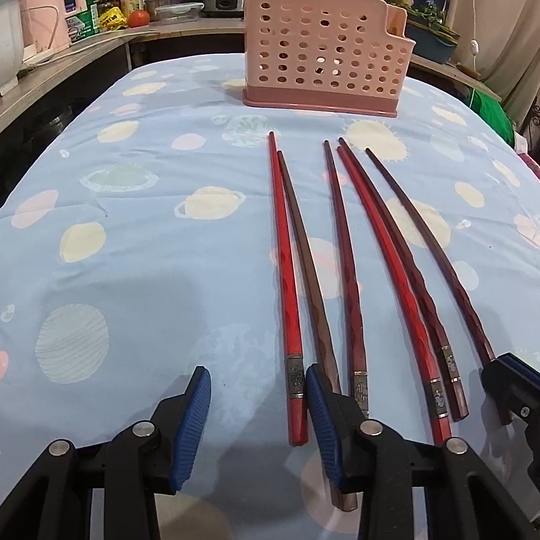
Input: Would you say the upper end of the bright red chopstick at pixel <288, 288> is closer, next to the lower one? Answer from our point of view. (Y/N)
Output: N
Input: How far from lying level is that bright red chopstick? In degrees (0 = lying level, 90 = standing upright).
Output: 0 deg.
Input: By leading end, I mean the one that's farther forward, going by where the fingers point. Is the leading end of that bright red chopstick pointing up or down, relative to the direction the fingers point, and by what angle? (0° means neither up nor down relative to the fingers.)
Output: 44 deg up.
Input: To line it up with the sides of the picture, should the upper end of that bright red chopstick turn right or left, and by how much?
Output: Turn it 5 deg right.
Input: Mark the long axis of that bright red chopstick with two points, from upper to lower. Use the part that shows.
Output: <271, 131> and <298, 445>
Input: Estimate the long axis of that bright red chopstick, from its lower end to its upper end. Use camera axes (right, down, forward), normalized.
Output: [-0.04, -0.81, 0.58]
